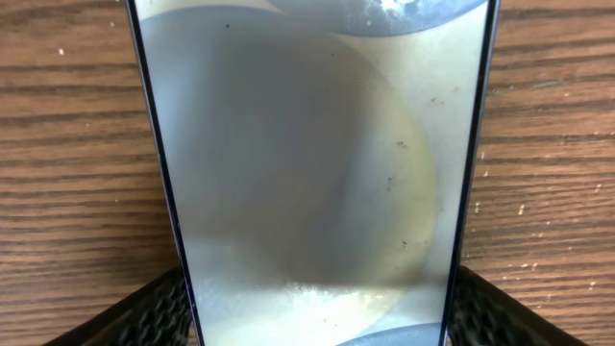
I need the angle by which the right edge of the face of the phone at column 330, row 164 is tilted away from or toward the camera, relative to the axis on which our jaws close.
away by 1°

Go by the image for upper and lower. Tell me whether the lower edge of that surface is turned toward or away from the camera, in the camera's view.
away

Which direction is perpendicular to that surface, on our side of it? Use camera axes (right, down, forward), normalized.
[0.01, 0.32, -0.95]

